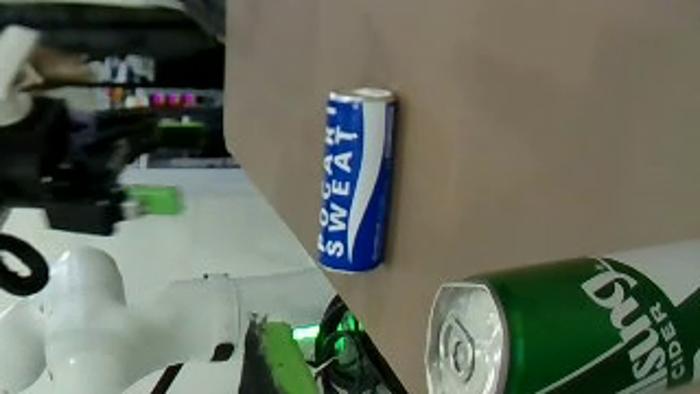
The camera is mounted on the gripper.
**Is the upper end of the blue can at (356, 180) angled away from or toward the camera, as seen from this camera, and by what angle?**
toward by 10°

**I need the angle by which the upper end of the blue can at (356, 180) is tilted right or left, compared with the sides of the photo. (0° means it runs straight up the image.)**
right by 6°

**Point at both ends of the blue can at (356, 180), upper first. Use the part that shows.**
(364, 87) and (346, 272)

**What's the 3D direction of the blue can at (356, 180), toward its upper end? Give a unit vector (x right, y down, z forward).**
[0.10, -0.98, -0.20]

